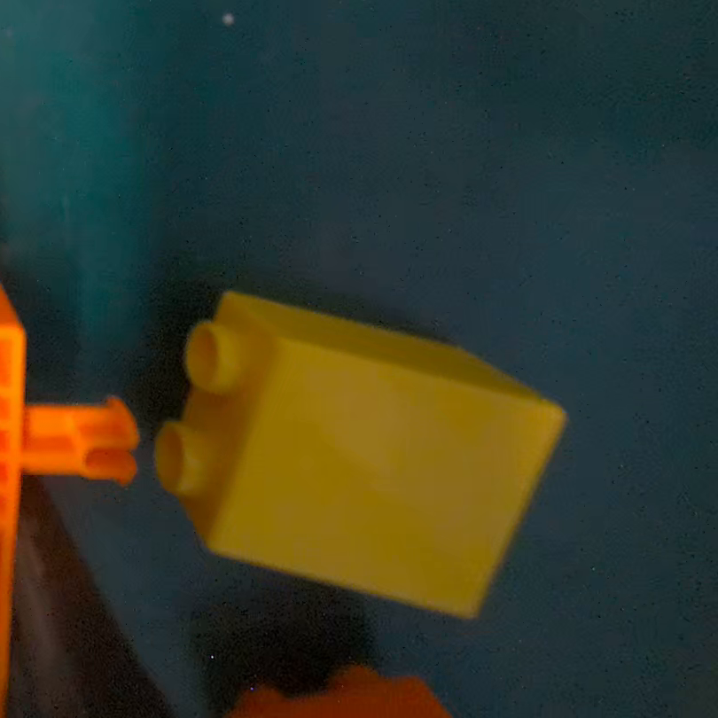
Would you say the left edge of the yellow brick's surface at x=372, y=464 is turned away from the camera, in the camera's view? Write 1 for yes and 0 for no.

0

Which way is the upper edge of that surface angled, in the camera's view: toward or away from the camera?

toward

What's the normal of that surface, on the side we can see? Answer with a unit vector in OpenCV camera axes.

(0.53, 0.40, -0.75)

